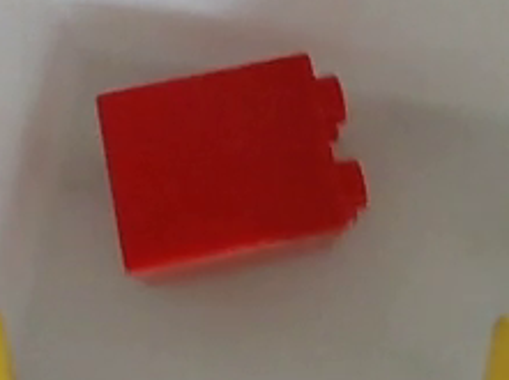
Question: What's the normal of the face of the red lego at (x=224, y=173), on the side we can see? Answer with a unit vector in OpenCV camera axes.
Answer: x=-0.01, y=-0.14, z=-0.99

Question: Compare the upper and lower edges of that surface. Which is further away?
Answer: The upper edge

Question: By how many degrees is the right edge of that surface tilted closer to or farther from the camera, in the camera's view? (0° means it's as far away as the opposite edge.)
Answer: Closer to the camera by 2 degrees

